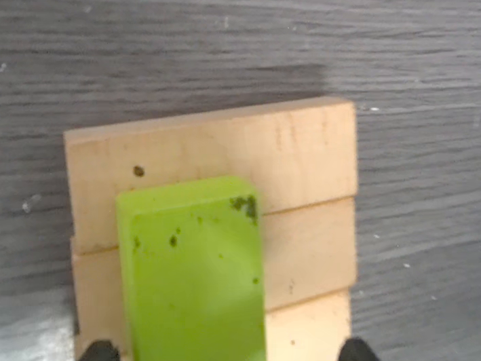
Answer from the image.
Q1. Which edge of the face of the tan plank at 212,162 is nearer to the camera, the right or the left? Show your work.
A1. Normal (right, down, forward): x=0.37, y=0.25, z=-0.89
Result: Left

